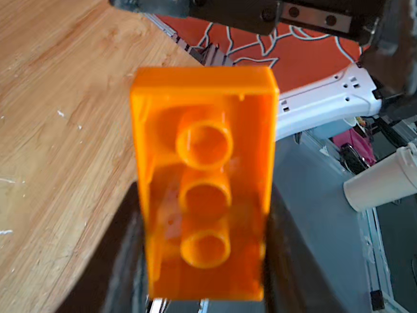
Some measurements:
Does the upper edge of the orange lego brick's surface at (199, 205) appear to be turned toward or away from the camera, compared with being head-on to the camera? Toward.
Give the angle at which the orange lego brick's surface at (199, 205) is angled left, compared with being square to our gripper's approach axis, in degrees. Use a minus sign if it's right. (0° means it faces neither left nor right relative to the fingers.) 0
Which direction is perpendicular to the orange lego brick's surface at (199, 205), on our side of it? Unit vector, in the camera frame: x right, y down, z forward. [0.01, 0.55, -0.84]
